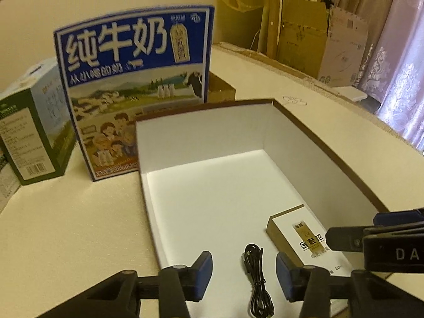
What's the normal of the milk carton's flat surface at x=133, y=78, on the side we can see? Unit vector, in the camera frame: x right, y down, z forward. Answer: [0.30, 0.60, -0.74]
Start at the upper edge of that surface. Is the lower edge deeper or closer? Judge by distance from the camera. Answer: deeper
